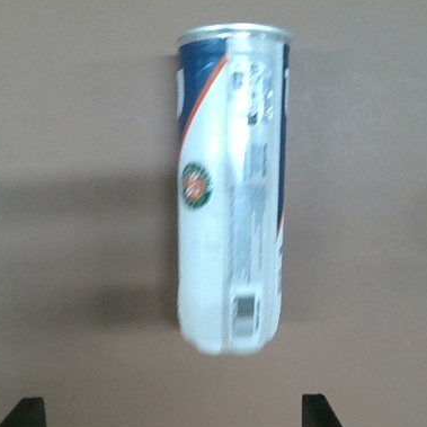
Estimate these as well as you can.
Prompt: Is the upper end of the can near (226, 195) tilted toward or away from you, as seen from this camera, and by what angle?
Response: toward by 7 degrees

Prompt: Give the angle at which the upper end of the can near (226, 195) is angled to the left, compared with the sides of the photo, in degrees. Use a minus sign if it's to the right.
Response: -2

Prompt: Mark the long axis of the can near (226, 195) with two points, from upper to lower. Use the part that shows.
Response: (231, 24) and (222, 353)

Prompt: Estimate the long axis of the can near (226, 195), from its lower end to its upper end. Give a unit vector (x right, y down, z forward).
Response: (0.02, -0.99, -0.14)

